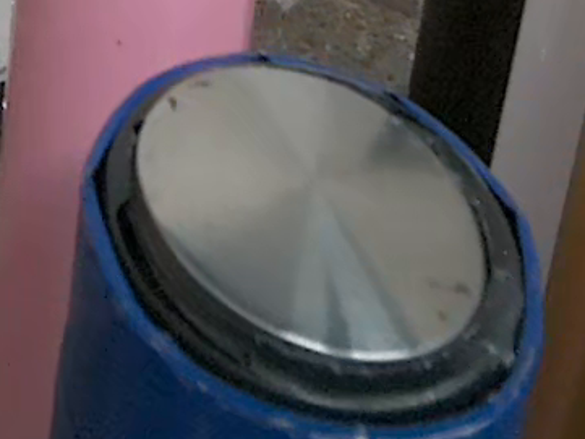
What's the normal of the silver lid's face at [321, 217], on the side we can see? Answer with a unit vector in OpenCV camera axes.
(0.24, -0.67, -0.70)
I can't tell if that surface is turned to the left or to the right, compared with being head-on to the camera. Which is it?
right
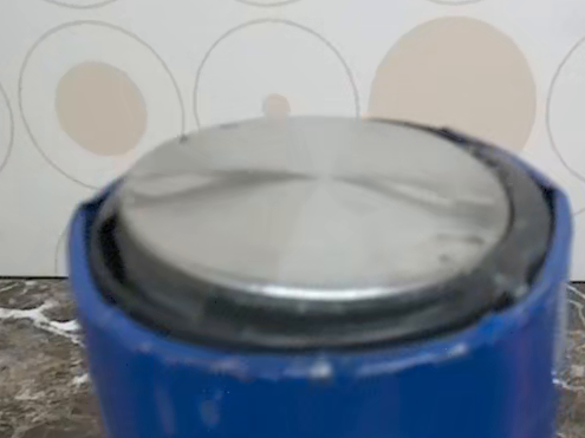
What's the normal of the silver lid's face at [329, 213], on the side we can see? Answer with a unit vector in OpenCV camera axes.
(-0.01, -0.87, -0.49)
